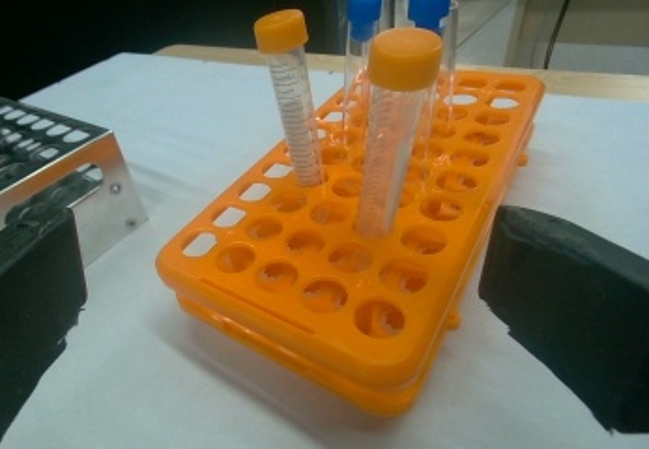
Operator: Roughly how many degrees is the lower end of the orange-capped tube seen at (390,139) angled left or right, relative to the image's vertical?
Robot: left by 10 degrees
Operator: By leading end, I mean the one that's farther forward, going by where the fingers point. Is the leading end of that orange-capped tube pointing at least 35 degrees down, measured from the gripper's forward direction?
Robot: yes
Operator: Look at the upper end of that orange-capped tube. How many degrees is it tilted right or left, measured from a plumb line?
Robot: right by 6 degrees
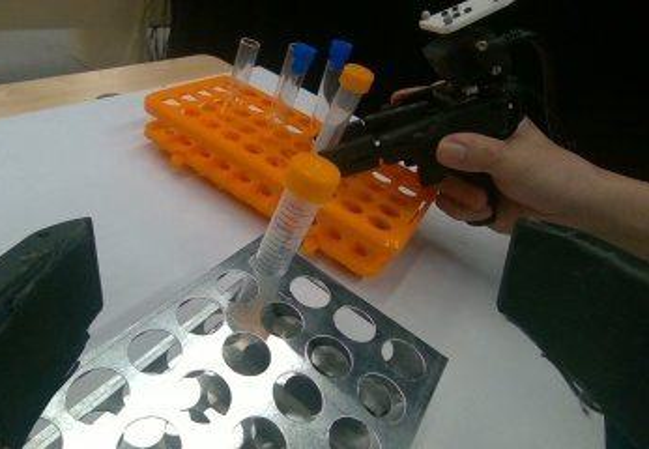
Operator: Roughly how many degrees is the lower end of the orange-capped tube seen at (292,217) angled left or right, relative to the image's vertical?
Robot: left by 27 degrees
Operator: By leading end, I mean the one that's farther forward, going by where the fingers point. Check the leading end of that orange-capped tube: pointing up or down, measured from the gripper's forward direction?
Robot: down
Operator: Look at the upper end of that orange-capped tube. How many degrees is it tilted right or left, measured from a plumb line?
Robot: right by 5 degrees
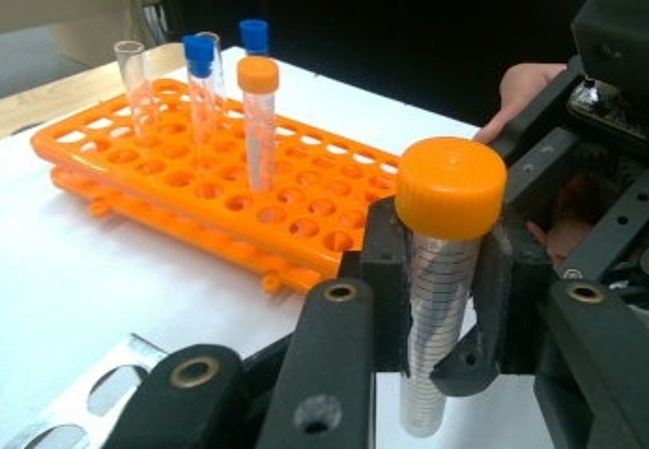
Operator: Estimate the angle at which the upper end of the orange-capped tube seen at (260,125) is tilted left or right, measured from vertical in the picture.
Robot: left by 2 degrees
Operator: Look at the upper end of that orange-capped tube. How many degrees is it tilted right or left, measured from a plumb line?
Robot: right by 2 degrees
